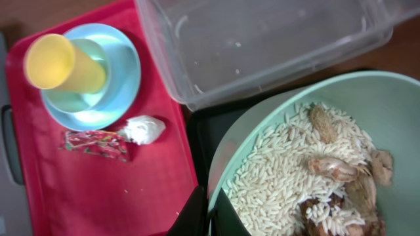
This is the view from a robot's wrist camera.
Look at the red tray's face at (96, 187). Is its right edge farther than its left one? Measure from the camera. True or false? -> false
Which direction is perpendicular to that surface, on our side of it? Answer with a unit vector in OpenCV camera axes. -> [-0.14, -0.08, -0.99]
